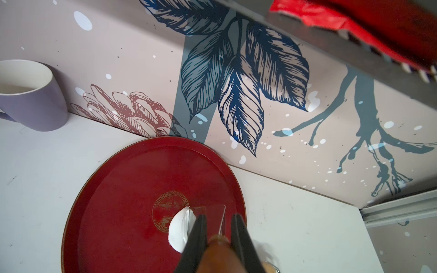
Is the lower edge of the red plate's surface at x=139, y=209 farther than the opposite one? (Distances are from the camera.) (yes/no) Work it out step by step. Normal (right, down, forward): (0.32, -0.58, -0.75)
Result: No
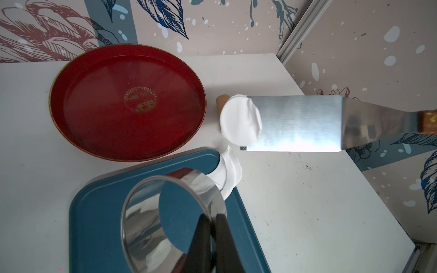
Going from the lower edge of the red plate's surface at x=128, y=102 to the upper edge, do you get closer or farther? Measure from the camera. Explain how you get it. Normal (right, down, forward): (0.30, -0.45, -0.84)
Result: Farther
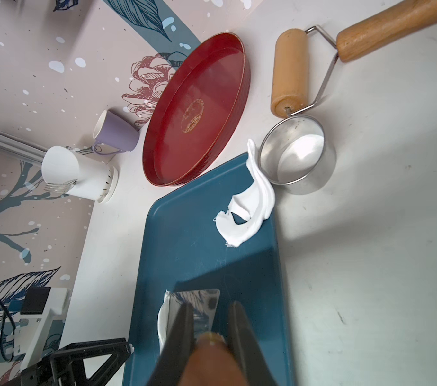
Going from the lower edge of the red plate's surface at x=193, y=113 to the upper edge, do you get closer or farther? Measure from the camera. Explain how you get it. Normal (right, down, forward): (-0.67, -0.31, -0.67)
Result: Farther
